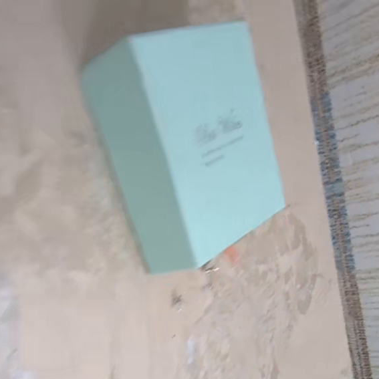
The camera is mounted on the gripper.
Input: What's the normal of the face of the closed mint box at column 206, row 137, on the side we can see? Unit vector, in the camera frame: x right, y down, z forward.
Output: x=0.73, y=-0.18, z=-0.66
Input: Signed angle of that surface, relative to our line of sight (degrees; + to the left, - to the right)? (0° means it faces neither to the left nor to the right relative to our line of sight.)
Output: -51
